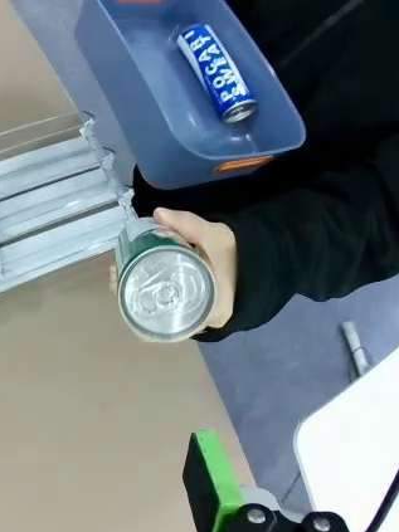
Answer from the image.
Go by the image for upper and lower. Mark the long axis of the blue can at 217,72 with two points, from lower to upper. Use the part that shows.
244,118 and 187,27
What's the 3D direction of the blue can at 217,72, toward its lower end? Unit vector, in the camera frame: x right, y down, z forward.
(0.39, 0.92, -0.09)
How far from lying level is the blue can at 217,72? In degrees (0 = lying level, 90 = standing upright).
2°.
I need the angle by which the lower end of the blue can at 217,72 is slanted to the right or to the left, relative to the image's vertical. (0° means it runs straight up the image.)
Right by 32°.
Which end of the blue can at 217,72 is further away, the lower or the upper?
Upper.
